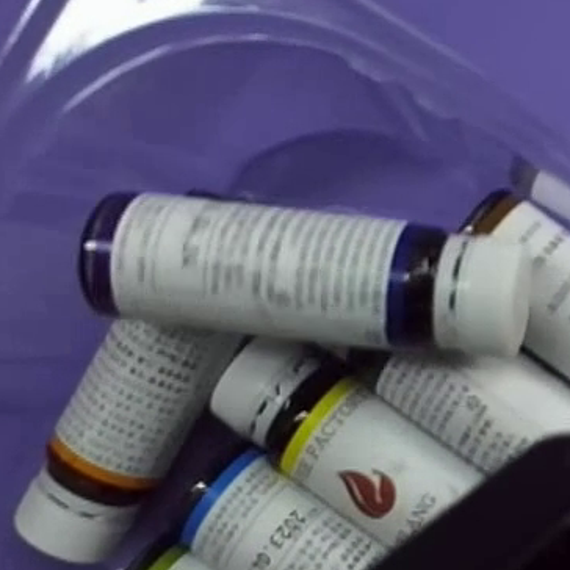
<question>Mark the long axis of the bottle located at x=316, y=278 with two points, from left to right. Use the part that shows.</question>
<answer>x=79, y=255 and x=530, y=299</answer>
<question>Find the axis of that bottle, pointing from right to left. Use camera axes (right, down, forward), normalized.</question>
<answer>x=-0.93, y=-0.10, z=0.34</answer>
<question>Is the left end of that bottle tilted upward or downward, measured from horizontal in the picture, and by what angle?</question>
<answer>up by 6 degrees</answer>
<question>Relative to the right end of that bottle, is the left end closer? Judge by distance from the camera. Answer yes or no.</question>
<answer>no</answer>
